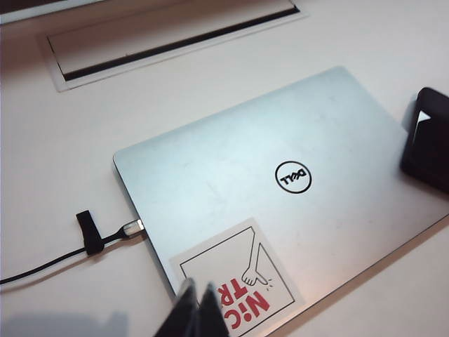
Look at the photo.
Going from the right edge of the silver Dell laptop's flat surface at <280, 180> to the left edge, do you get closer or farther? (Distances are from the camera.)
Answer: closer
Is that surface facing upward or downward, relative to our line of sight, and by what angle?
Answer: upward by 28°
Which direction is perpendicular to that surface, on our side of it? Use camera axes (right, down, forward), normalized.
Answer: (0.07, -0.49, -0.87)
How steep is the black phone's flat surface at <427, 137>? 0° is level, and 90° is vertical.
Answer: 8°
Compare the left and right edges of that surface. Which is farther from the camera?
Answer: the right edge
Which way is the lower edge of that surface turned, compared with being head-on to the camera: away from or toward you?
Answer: toward me
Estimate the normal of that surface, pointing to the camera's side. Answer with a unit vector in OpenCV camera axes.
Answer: (0.19, -0.55, -0.81)
